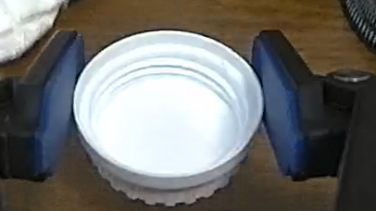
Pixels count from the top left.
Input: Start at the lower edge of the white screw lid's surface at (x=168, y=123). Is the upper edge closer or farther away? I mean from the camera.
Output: farther away
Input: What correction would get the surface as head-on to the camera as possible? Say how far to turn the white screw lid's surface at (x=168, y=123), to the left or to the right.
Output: turn it left by 1°
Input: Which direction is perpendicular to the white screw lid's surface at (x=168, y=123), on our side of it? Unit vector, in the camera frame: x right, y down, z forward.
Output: (0.03, -0.49, -0.87)
